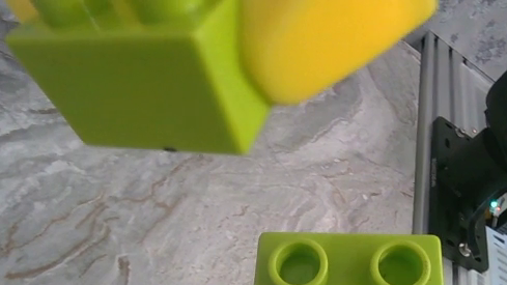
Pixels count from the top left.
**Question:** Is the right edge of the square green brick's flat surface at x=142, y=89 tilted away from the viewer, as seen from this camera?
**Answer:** No

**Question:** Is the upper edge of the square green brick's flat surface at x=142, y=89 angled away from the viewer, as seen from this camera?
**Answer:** No

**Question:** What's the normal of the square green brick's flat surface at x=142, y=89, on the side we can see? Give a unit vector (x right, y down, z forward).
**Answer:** x=-0.36, y=0.65, z=-0.67

